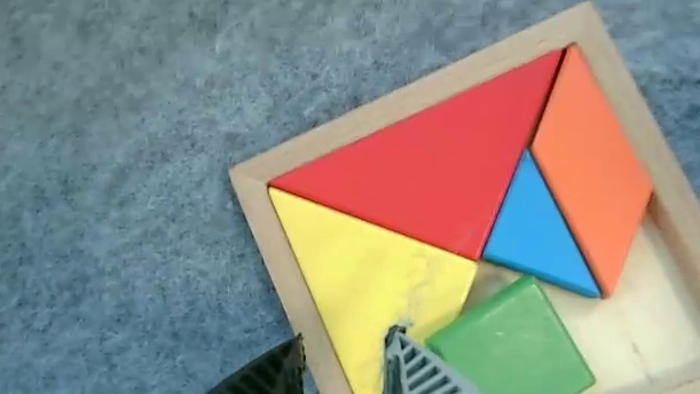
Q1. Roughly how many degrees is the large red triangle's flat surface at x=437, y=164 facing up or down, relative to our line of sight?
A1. 17° up

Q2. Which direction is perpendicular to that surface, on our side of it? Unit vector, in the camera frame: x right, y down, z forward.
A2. x=-0.13, y=-0.24, z=-0.96

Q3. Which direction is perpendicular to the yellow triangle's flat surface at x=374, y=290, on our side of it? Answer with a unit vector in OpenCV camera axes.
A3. x=-0.13, y=-0.22, z=-0.97

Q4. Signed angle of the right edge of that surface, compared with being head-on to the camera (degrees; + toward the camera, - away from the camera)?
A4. 5

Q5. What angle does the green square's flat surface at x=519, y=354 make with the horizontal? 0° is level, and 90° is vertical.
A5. 1°

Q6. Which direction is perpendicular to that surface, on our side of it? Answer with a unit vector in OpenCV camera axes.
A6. x=-0.11, y=-0.21, z=-0.97

